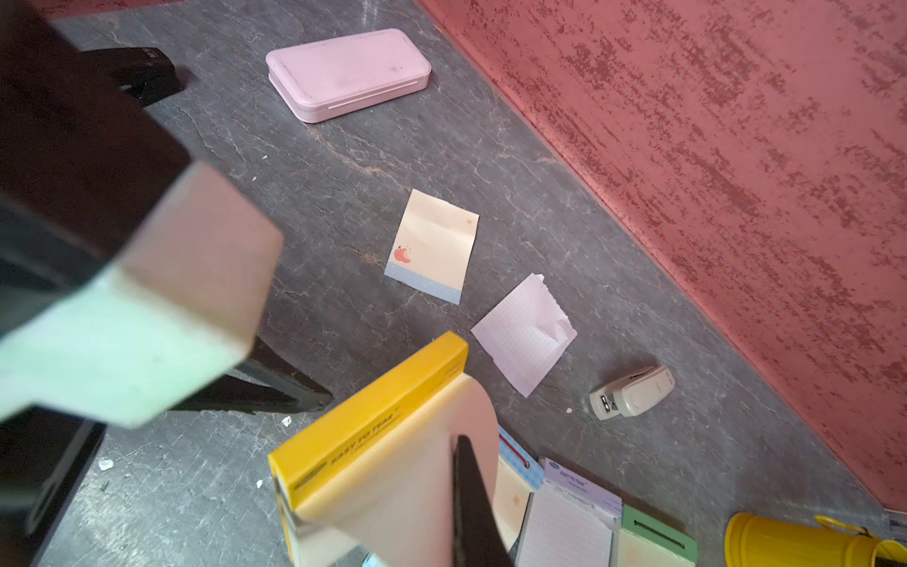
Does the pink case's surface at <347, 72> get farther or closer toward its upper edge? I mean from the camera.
farther
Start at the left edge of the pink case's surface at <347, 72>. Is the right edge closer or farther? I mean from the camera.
farther
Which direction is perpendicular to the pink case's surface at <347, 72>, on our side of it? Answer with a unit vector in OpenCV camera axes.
x=0.34, y=-0.36, z=-0.87
